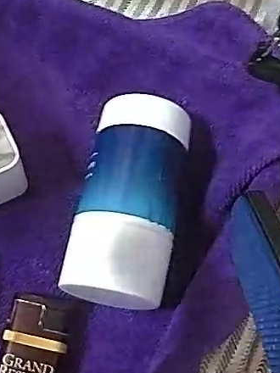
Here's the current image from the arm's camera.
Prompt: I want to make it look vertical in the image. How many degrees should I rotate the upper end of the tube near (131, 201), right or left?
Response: turn it 12° left

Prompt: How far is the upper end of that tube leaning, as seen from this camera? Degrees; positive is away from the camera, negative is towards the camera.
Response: 22

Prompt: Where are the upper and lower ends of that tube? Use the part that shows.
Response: (152, 94) and (108, 307)

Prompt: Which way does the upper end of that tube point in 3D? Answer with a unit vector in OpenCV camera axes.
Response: [0.17, -0.91, 0.38]

